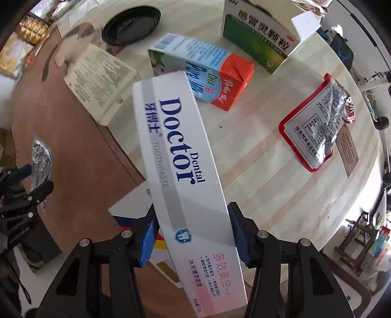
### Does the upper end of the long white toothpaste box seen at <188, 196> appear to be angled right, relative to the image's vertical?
no

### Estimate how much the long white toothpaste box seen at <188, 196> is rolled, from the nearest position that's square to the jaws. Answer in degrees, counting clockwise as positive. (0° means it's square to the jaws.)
-17

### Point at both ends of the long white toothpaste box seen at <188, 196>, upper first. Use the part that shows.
<158, 75> and <224, 312>

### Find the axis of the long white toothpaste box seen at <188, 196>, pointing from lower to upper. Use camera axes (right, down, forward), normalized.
[-0.27, -0.95, 0.16]

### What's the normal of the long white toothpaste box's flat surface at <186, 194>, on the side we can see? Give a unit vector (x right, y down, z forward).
[0.04, -0.17, -0.98]

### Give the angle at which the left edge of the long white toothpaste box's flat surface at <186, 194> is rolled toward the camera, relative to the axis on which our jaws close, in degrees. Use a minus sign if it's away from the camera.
1

